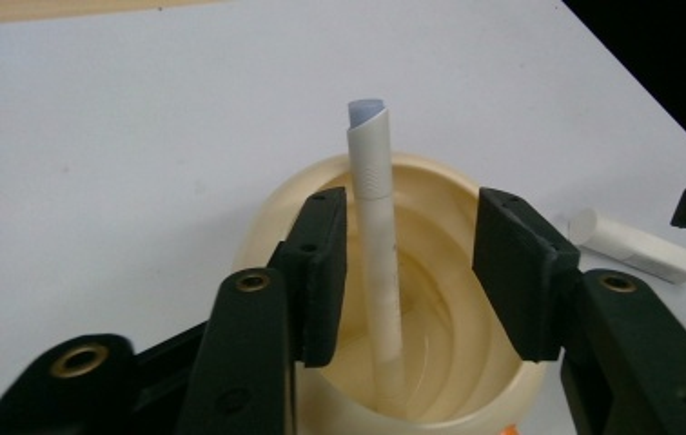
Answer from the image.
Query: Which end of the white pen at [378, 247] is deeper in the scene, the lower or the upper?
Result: The lower end.
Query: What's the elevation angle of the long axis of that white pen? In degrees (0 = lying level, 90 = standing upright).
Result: 47 degrees.
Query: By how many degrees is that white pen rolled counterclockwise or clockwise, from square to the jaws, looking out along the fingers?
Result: 4 degrees counterclockwise.
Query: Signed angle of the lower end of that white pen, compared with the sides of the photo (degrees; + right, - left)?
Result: 5
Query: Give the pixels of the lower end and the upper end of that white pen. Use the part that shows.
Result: [391, 404] and [365, 98]
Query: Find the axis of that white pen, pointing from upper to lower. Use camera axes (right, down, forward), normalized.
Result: (0.11, 0.92, 0.38)
